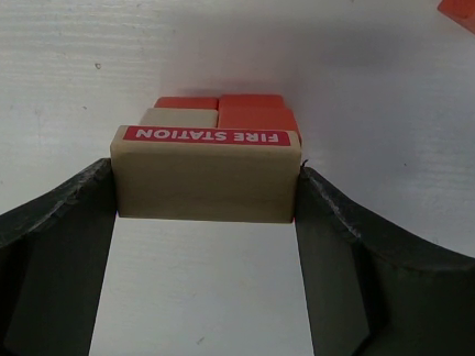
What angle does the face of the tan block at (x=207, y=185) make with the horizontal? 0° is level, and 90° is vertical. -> 4 degrees
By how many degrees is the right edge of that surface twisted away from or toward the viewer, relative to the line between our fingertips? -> 1 degree toward the viewer
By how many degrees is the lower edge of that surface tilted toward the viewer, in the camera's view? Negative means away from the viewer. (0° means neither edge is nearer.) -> -34
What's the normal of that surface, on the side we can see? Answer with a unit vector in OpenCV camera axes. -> (0.00, 0.54, -0.84)
